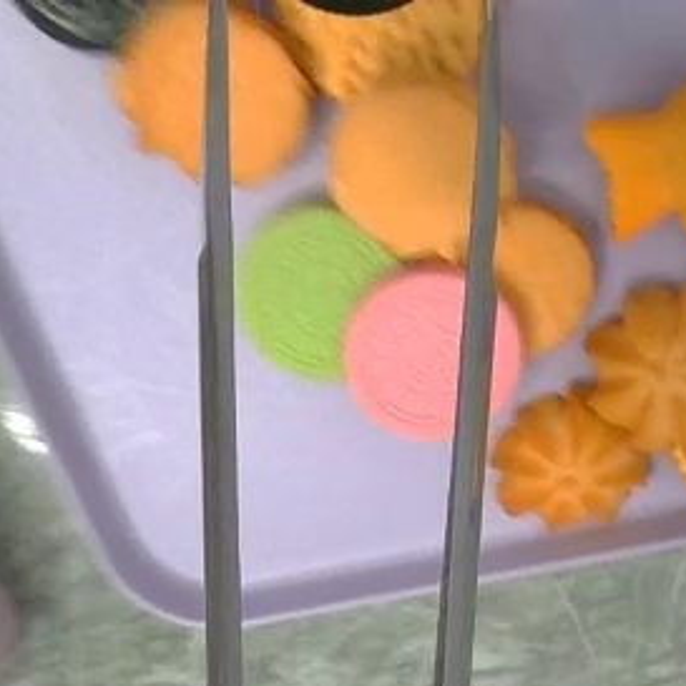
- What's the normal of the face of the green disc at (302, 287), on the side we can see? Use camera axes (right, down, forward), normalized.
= (-0.16, 0.33, -0.93)
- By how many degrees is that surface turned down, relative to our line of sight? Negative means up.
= 17
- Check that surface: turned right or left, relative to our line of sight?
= left
